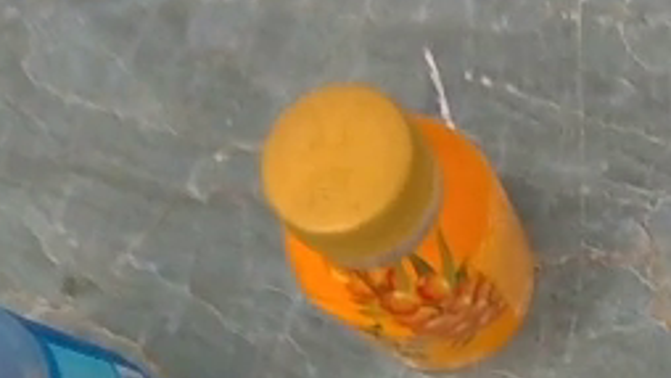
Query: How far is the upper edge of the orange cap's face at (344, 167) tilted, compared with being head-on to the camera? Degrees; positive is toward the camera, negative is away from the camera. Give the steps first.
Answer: Normal (right, down, forward): x=-0.33, y=-0.30, z=-0.89
Result: -20
